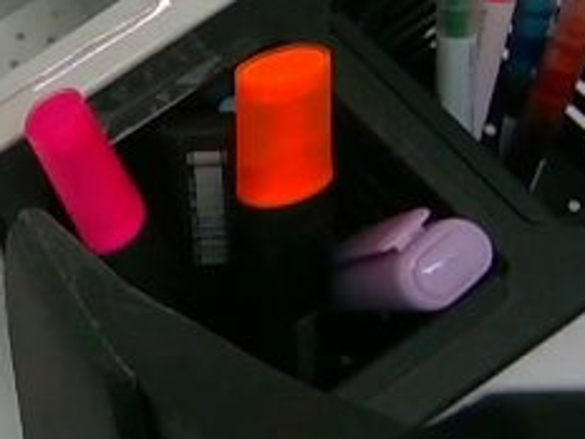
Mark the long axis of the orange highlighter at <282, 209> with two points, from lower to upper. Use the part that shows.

<270, 377> and <294, 46>

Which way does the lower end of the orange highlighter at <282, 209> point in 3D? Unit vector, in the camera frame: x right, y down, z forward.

x=-0.08, y=0.85, z=0.52

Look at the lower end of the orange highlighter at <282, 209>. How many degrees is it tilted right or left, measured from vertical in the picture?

Left by 4 degrees.

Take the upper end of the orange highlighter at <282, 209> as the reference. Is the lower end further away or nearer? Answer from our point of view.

Further away.

